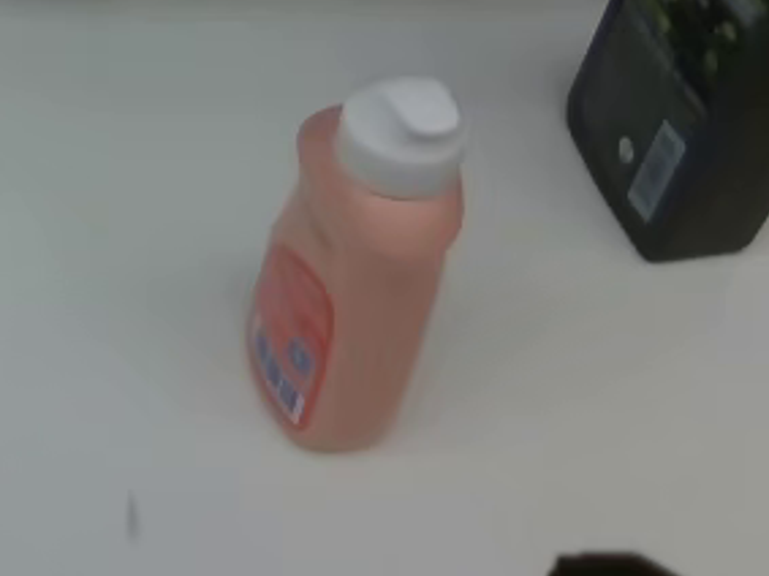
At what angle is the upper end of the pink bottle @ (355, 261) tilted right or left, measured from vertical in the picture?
13 degrees right
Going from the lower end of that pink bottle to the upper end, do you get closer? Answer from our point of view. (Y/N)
Y
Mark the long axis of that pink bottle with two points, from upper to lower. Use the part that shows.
(400, 73) and (311, 449)
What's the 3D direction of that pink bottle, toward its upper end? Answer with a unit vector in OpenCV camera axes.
(0.18, -0.71, -0.68)
